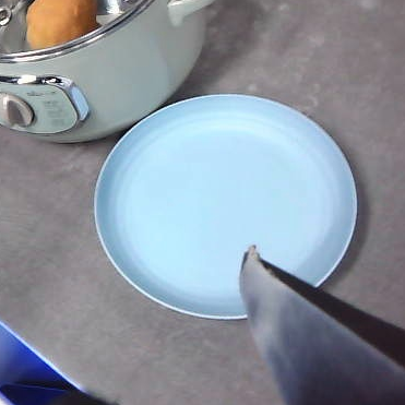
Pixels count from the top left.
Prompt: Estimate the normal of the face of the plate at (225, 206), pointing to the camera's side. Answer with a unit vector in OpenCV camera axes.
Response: [-0.07, -0.43, -0.90]

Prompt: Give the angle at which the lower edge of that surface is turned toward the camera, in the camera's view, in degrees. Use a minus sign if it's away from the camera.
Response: 25

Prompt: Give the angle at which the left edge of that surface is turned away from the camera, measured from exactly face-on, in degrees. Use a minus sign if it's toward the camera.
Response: 2

